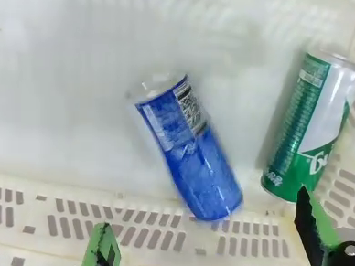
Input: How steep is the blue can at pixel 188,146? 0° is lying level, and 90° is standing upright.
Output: 5 degrees
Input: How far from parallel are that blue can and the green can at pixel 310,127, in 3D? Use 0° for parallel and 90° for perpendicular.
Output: 37 degrees
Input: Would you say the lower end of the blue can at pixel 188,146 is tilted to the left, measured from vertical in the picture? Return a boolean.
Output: false
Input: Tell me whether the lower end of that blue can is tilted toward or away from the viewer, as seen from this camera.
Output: away from the viewer
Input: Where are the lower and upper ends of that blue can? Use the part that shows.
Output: 223,218 and 153,74
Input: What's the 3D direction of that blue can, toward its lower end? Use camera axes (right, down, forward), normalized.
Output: x=0.41, y=0.83, z=0.37
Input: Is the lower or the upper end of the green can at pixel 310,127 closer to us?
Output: the upper end
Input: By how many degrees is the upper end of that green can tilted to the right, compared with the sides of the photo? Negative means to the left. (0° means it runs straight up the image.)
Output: 22
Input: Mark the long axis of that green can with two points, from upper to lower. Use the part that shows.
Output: 337,55 and 280,198
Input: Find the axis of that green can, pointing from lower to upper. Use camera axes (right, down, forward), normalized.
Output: x=0.22, y=-0.88, z=-0.42
